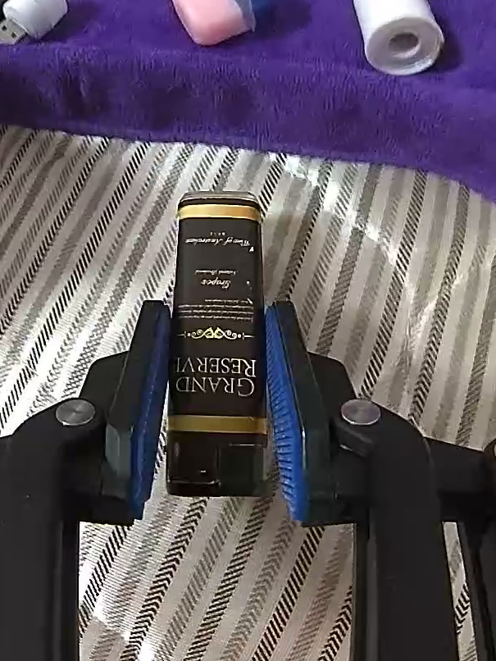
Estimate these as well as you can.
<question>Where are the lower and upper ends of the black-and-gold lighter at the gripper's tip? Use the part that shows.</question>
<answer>column 212, row 497 and column 221, row 191</answer>
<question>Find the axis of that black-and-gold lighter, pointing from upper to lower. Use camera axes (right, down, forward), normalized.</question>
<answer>x=0.00, y=0.96, z=-0.28</answer>
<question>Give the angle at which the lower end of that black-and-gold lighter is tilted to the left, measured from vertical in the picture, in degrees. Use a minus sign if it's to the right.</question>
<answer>2</answer>
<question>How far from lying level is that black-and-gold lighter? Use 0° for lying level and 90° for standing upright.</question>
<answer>1°</answer>
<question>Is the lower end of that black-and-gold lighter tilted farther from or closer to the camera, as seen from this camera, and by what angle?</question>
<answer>16° closer</answer>
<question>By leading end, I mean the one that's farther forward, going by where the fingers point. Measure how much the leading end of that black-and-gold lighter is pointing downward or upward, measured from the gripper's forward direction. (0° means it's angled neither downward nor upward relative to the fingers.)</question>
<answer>43° up</answer>
